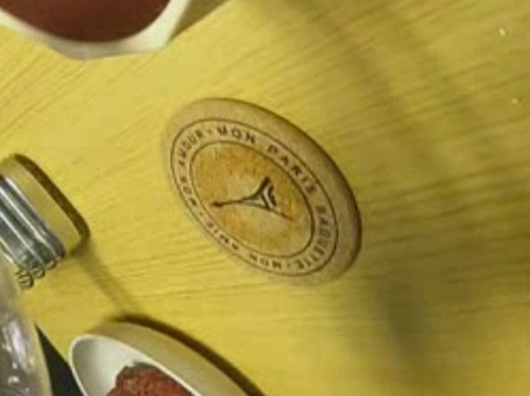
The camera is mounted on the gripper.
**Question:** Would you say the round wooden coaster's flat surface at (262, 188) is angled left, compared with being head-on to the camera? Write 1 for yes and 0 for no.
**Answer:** 1

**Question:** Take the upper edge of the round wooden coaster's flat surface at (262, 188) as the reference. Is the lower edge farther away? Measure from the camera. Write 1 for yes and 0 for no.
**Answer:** 1

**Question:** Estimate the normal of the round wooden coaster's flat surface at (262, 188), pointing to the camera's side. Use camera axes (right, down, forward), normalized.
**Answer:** x=-0.56, y=0.55, z=-0.62

